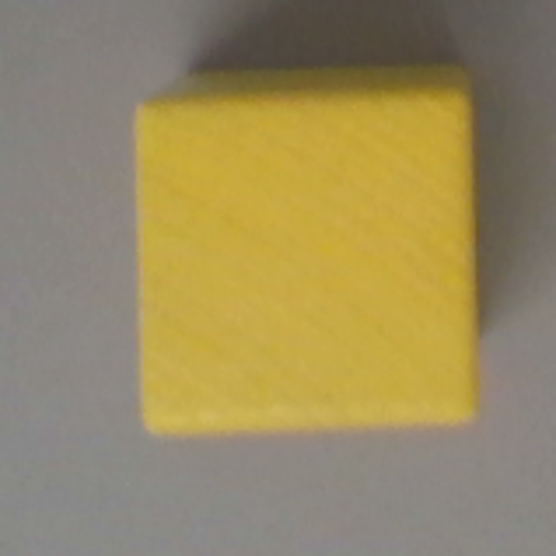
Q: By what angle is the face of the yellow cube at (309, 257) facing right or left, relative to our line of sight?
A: left by 4°
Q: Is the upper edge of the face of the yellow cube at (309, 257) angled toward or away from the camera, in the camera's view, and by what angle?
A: toward by 7°
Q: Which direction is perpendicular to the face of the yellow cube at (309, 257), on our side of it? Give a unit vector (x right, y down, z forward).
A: [-0.08, 0.13, -0.99]
